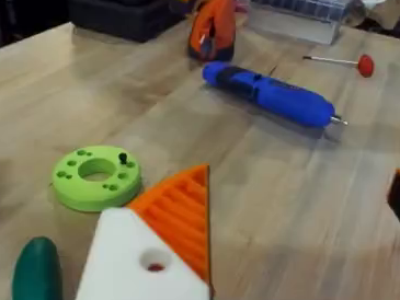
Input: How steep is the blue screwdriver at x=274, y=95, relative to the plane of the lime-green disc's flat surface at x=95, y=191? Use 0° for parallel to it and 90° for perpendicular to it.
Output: 1°
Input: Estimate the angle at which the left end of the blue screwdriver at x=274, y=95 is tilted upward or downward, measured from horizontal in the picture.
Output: up by 21°
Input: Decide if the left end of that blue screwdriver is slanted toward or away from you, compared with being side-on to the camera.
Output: away
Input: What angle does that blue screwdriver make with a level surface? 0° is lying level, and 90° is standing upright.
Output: 1°
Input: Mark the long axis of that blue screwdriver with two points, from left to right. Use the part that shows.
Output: x=203, y=68 and x=347, y=123
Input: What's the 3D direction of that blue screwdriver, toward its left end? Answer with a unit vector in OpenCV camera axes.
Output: (-0.78, -0.40, 0.49)
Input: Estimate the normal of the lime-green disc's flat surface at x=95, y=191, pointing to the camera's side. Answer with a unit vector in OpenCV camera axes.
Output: (0.06, -0.80, -0.60)
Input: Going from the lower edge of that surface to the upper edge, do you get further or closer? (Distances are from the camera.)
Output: further
